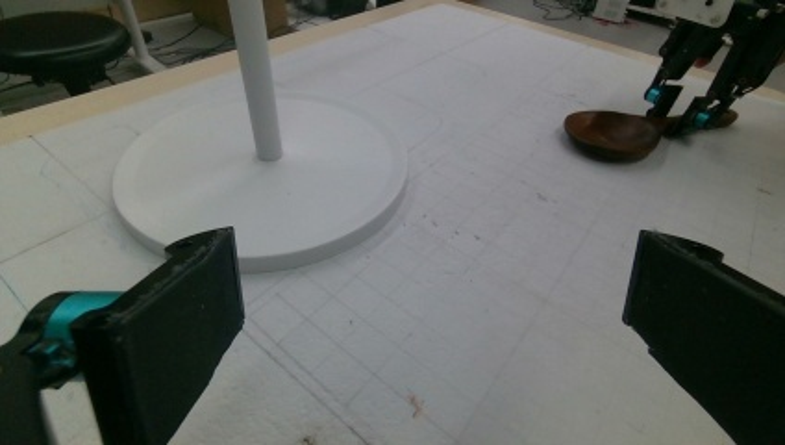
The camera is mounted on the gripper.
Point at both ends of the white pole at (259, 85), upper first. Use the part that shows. (246, 0) and (270, 161)
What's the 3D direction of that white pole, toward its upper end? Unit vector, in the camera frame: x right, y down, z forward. x=0.07, y=-0.74, z=-0.67
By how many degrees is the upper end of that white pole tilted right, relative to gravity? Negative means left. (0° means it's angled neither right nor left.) 0
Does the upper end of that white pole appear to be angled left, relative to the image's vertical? Yes
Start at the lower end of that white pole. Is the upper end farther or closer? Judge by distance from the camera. Closer
